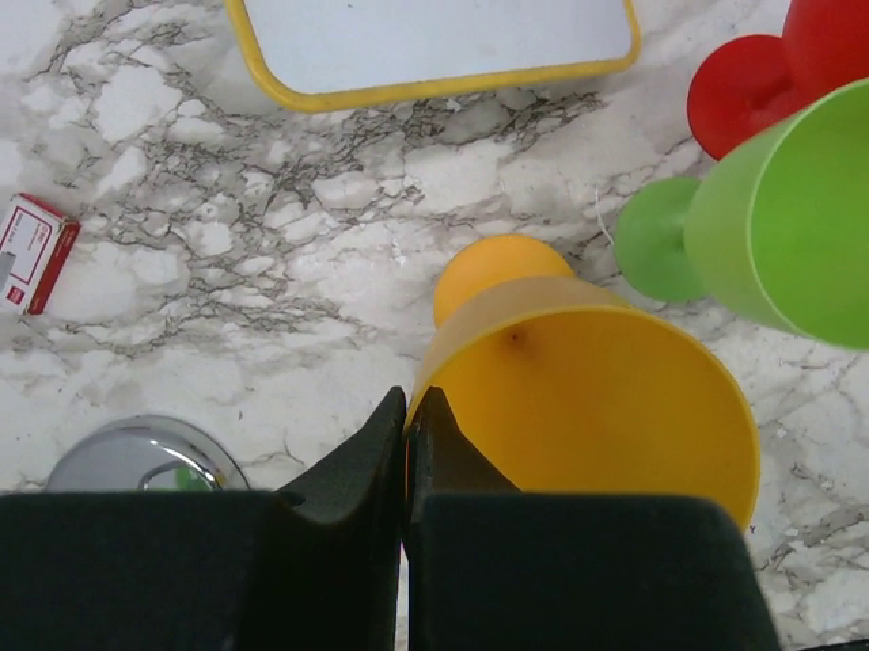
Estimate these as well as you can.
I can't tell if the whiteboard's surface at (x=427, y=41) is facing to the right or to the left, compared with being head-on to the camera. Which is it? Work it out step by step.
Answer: Normal (right, down, forward): x=0.46, y=-0.10, z=-0.88
Result: To the right
